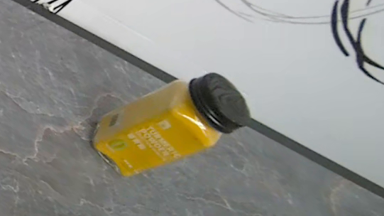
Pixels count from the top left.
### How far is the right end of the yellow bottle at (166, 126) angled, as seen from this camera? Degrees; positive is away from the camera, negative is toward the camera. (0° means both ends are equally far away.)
-27

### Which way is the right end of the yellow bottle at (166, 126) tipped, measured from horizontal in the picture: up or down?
Up

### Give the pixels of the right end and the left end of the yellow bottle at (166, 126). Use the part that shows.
(240, 93) and (100, 155)

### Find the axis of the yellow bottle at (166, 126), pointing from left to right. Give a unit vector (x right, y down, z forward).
[0.79, -0.46, -0.41]

